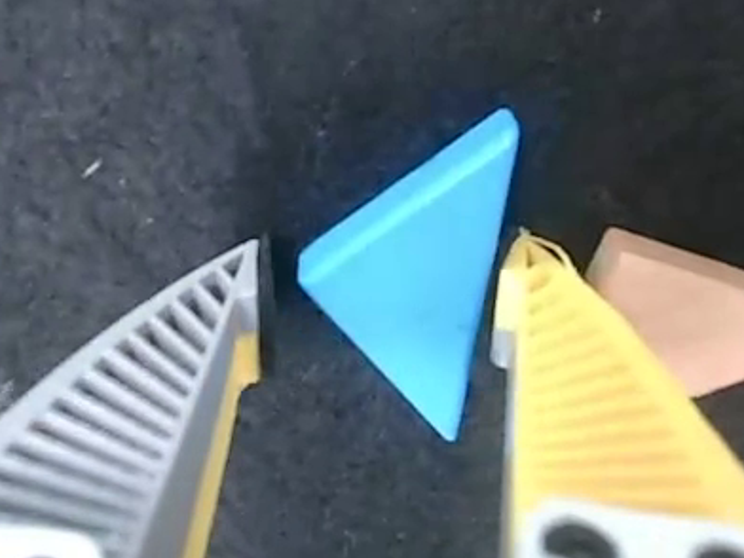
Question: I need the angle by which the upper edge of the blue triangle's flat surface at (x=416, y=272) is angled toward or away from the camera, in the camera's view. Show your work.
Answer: Normal (right, down, forward): [0.00, 0.54, -0.84]
Result: 32° toward the camera.

